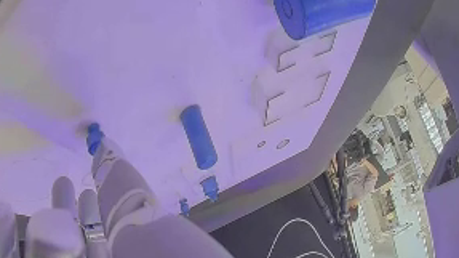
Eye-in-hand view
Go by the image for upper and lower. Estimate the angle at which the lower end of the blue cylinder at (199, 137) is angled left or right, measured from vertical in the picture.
right by 22 deg
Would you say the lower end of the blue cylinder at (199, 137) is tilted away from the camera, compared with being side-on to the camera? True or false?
false
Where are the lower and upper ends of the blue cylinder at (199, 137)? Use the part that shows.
(211, 167) and (187, 107)
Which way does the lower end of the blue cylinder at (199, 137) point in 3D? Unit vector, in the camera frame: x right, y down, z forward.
x=0.43, y=0.79, z=-0.45
